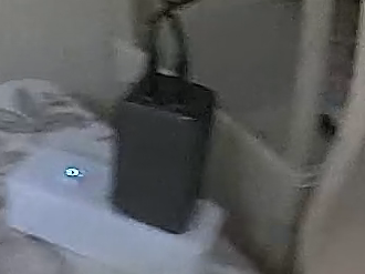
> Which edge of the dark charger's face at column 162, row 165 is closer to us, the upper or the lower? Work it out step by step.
Normal (right, down, forward): [-0.22, 0.47, -0.86]
Result: upper
